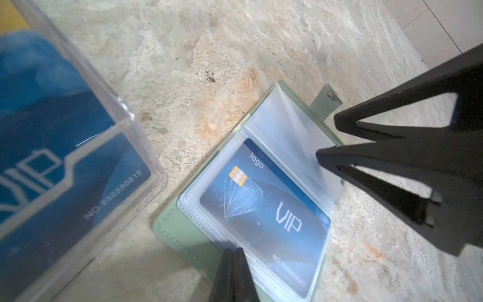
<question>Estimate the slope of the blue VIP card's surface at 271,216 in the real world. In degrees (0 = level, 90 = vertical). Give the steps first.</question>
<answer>Normal (right, down, forward): x=0.43, y=-0.35, z=-0.83
Up: x=0.43, y=-0.37, z=-0.83
Result: 1°</answer>
